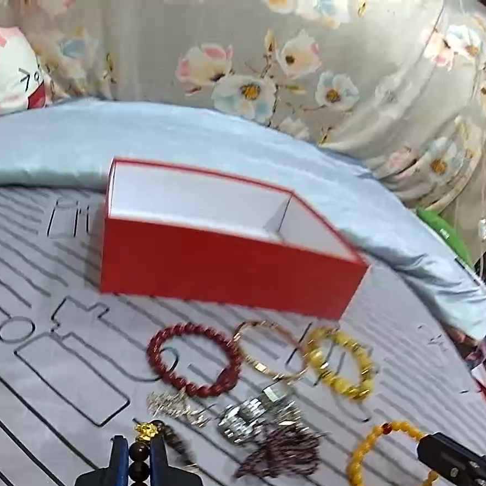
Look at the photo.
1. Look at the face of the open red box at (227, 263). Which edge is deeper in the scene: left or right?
Right
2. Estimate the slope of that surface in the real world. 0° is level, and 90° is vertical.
89 degrees
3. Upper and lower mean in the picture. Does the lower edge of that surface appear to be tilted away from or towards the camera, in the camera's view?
Away
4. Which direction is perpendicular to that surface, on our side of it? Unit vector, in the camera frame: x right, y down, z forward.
(0.26, 0.49, -0.83)
